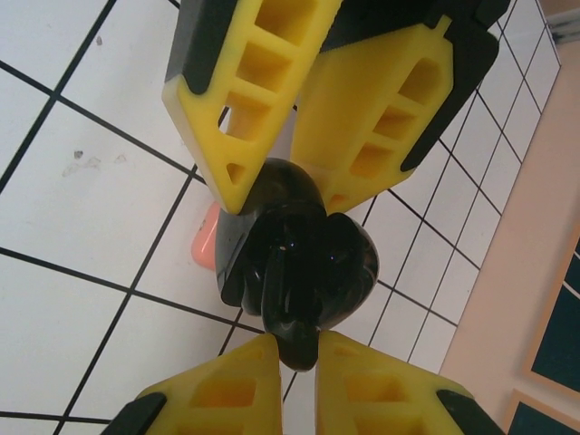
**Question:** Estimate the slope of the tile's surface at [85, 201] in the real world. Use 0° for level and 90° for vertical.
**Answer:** 0°

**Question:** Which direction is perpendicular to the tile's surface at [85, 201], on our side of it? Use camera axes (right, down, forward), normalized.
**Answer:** (0.58, 0.16, -0.80)

